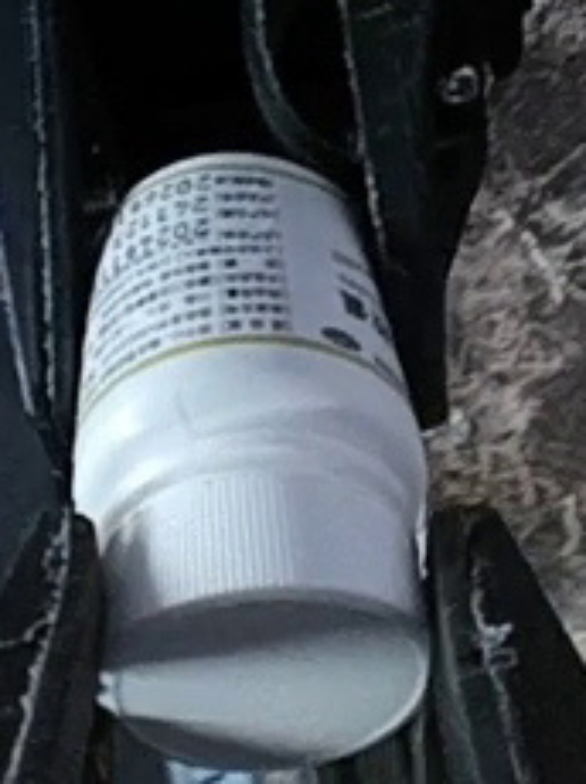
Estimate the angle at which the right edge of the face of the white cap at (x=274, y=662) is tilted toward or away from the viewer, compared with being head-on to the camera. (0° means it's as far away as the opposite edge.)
2 degrees away from the viewer
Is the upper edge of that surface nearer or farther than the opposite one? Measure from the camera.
nearer
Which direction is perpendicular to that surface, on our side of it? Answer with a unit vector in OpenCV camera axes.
(0.04, 0.58, -0.81)
